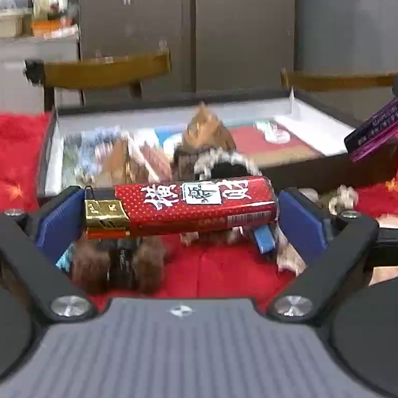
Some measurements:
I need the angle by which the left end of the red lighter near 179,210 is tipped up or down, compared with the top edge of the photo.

Down by 5 degrees.

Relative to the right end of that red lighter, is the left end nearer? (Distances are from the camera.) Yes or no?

Yes.

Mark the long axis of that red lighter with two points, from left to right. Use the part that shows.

82,215 and 275,200

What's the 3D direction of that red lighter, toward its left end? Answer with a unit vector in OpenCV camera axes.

(-0.97, 0.08, -0.23)

